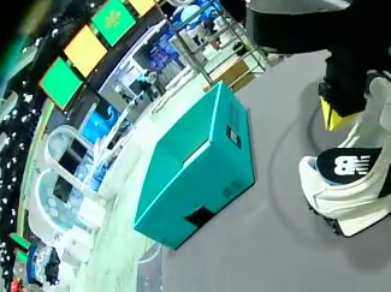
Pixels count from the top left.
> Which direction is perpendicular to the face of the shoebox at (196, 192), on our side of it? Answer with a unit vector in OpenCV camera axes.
(-0.06, 0.52, -0.85)
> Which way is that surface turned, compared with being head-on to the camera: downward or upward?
Down
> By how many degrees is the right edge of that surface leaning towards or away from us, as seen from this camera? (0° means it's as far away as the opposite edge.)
Towards by 1°
